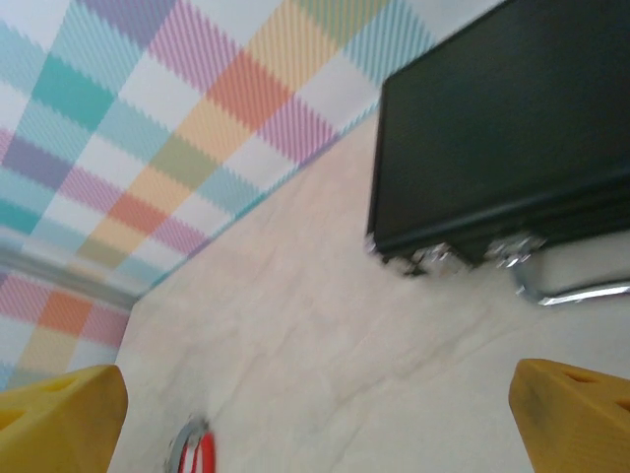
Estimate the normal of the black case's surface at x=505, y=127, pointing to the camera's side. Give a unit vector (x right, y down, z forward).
x=-0.71, y=-0.43, z=-0.55
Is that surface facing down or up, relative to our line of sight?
up
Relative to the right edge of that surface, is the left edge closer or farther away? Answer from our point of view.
farther away
